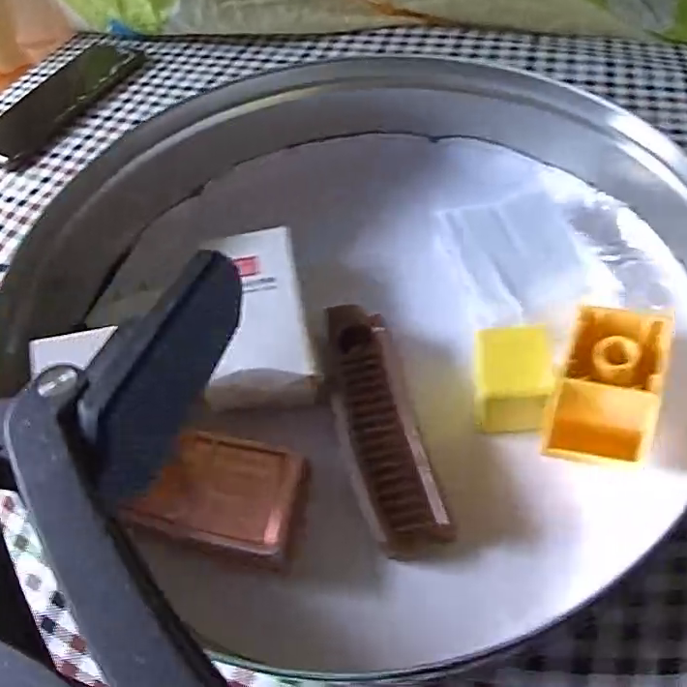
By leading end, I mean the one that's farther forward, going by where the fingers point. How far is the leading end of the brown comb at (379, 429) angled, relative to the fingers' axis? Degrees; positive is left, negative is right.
18
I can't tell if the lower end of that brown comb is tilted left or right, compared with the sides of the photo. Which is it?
right
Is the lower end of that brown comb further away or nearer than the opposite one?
nearer
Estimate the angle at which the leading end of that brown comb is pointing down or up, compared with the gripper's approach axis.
up by 13 deg
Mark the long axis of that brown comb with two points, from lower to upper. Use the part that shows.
(417, 552) and (347, 304)
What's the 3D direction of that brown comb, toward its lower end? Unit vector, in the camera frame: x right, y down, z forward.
[0.15, 0.77, -0.62]
